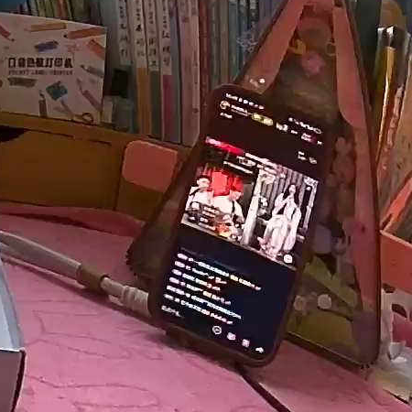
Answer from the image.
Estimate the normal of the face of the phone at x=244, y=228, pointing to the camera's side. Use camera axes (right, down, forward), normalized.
(0.08, -0.36, -0.93)

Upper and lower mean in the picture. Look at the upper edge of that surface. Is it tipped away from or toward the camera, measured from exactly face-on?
Away from the camera

